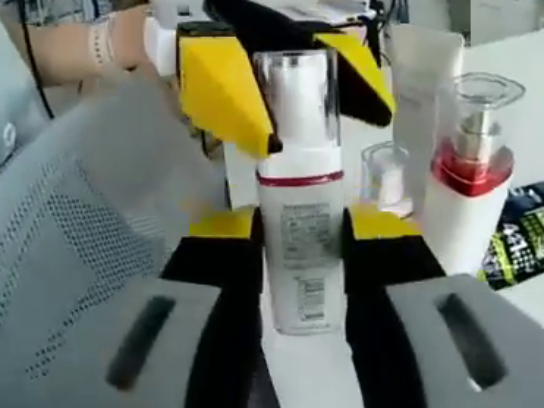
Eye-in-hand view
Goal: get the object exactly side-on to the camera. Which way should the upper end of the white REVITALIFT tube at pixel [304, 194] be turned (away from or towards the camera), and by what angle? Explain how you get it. Ends: upper [305, 51]; lower [303, 334]
Axis, lower to upper (right, down, forward): x=-0.01, y=-0.93, z=-0.36
Result: turn it away from the camera by 24°
